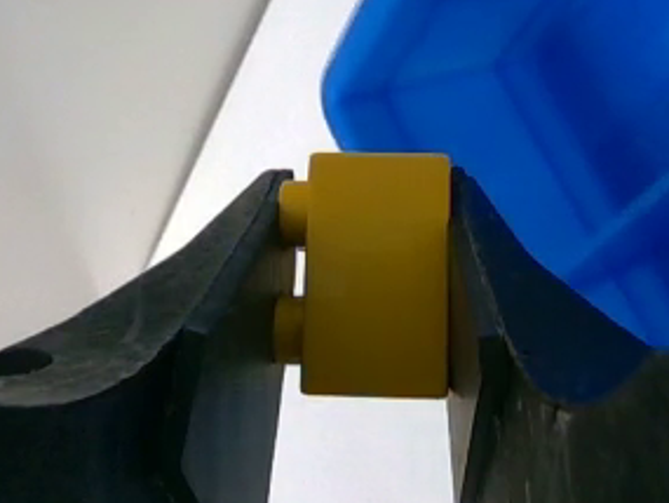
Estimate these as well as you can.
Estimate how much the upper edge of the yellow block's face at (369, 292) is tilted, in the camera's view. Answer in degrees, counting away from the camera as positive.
-4
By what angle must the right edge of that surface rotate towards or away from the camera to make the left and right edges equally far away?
Turn it 6 degrees away from the camera.
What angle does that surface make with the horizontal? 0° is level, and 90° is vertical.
58 degrees.
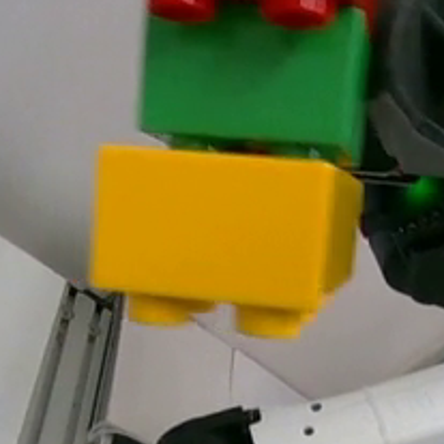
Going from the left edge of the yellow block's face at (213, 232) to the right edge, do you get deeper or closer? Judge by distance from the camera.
Closer.
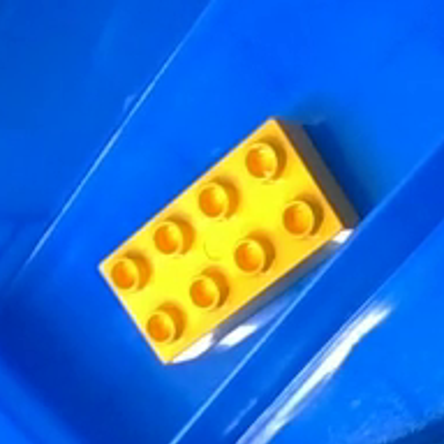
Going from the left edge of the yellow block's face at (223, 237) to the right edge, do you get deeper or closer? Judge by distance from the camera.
Closer.
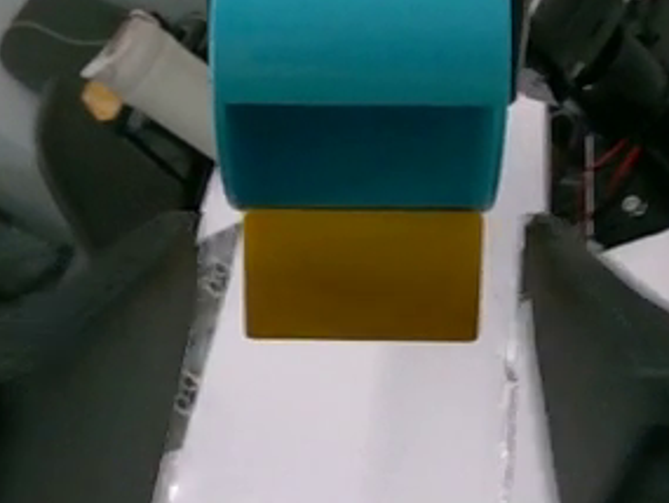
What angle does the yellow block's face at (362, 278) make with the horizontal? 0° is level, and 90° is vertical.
78 degrees.
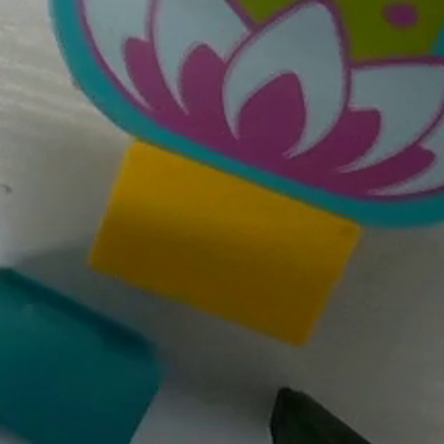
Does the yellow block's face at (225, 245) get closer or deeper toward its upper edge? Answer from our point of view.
Closer.
